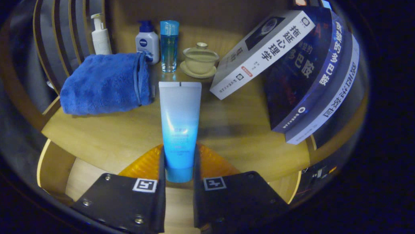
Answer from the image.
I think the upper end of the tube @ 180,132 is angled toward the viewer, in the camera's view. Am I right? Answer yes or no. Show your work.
Ends: upper 181,81; lower 179,182
Axis, lower to upper (right, down, forward): x=0.05, y=-0.95, z=-0.30
Result: yes
